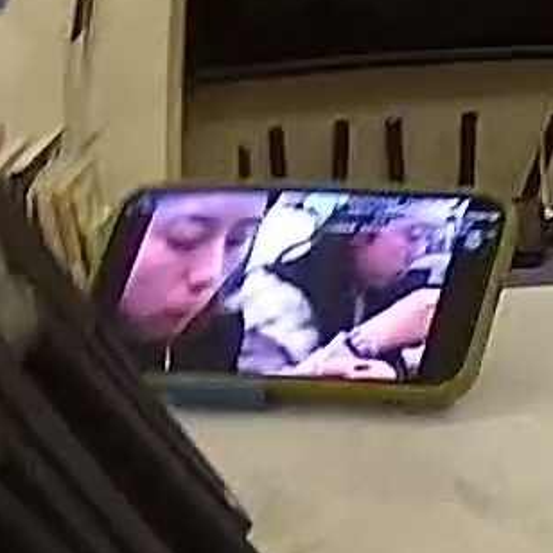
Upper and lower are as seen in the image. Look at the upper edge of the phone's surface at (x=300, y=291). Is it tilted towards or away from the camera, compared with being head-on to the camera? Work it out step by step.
Normal (right, down, forward): (-0.32, -0.45, -0.83)
Result: away

